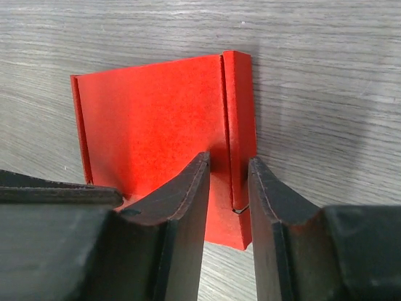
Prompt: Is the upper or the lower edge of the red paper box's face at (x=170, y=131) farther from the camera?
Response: Lower.

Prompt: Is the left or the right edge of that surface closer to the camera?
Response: Right.

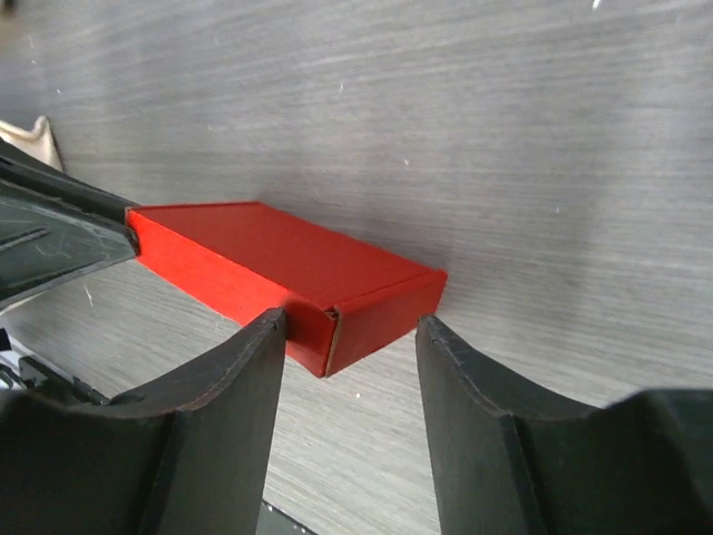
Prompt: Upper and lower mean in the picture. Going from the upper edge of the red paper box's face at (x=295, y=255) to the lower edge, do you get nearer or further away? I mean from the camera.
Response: Nearer.

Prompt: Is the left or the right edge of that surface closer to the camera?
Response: Left.

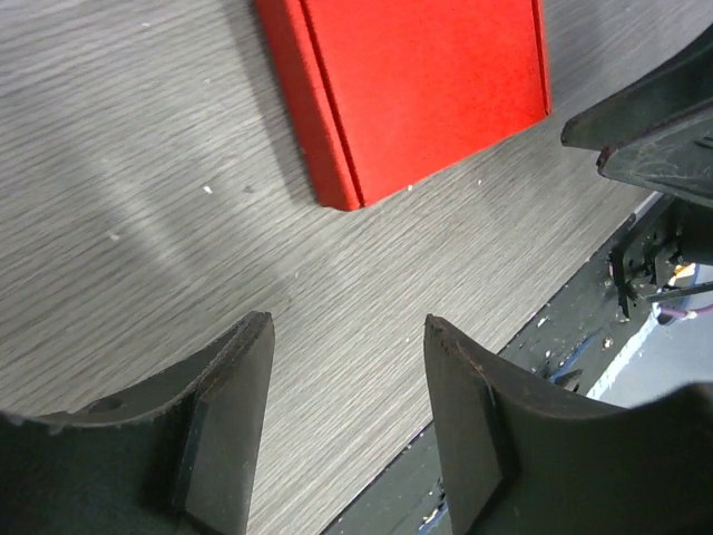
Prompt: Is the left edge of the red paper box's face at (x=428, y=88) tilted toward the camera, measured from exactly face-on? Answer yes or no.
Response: Yes.

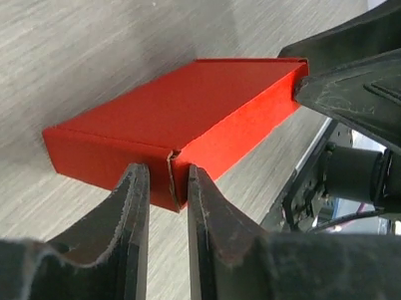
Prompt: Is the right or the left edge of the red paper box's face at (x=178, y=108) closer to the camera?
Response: Right.

